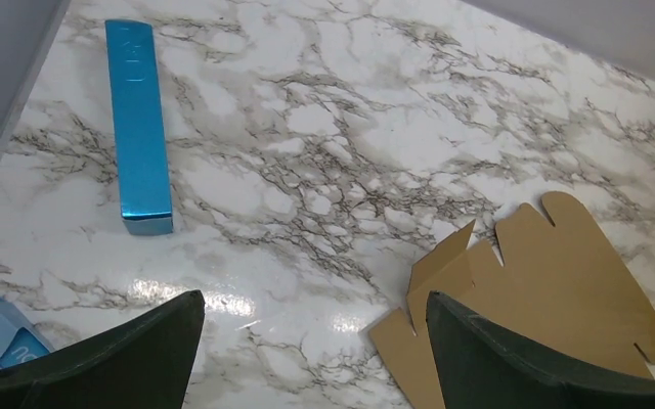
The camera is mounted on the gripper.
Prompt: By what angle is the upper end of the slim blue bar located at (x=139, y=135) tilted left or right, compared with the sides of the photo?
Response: Left by 6 degrees.

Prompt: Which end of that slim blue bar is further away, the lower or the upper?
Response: Upper.

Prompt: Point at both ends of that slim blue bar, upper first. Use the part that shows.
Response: (x=128, y=20) and (x=149, y=236)

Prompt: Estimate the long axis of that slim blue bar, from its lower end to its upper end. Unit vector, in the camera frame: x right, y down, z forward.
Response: [-0.18, -0.94, 0.28]

